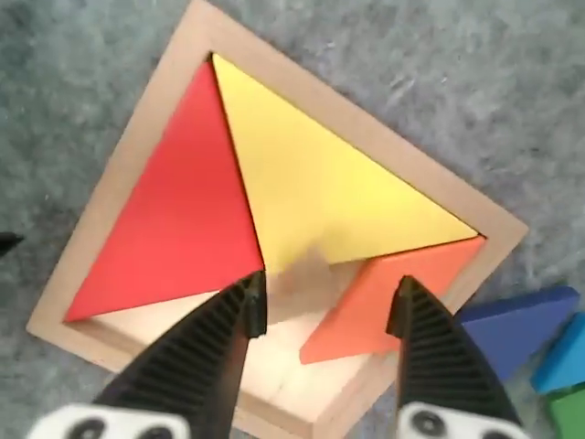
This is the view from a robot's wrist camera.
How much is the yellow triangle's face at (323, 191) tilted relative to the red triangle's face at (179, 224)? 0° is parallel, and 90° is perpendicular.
2°

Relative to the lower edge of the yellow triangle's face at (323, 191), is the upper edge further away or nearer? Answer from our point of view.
nearer

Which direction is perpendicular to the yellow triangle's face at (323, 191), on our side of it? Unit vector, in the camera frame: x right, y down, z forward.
(0.05, 0.34, -0.94)

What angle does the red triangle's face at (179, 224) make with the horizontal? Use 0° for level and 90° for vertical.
2°

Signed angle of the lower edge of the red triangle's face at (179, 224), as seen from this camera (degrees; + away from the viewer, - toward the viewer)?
21

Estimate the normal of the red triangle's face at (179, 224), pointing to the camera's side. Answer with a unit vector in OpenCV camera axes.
(0.01, 0.34, -0.94)

